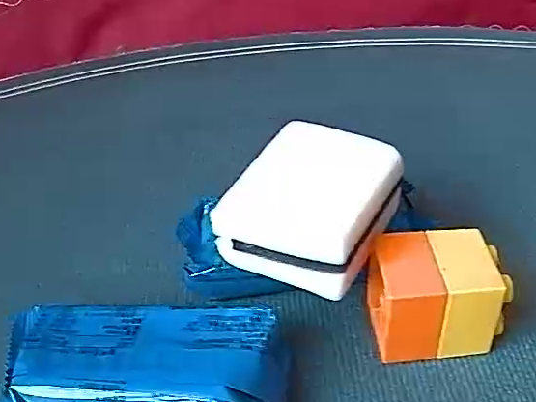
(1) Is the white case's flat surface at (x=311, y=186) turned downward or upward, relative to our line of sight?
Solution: up
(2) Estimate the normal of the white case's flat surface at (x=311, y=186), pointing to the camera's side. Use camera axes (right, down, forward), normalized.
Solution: (-0.04, -0.75, -0.66)
